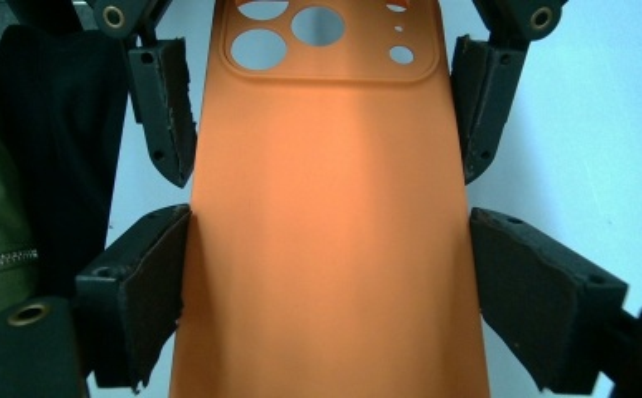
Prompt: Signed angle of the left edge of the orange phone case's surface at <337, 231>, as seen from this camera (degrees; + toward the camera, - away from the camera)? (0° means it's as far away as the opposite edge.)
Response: 7

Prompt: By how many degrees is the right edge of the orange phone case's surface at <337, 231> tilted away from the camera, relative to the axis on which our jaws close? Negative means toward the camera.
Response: 0

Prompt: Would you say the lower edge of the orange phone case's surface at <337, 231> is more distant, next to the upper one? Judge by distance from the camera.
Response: No.

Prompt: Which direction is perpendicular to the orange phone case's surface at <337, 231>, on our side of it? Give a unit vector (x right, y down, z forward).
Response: (0.08, -0.27, -0.96)

